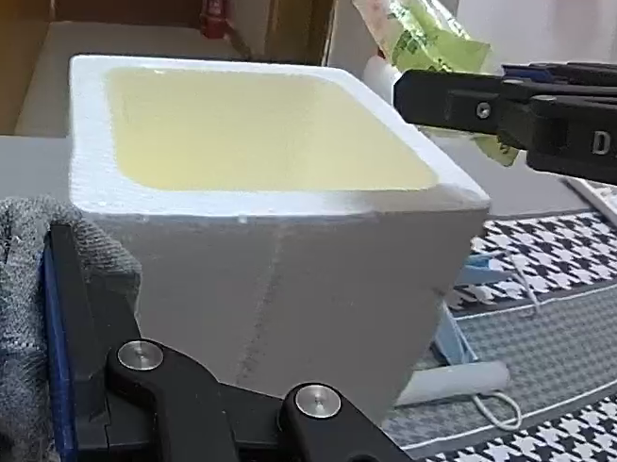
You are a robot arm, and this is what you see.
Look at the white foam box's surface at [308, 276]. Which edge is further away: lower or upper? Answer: The lower edge.
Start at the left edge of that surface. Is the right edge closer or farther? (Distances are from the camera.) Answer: Farther.
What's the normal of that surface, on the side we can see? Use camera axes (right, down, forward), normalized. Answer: x=0.36, y=0.56, z=-0.75
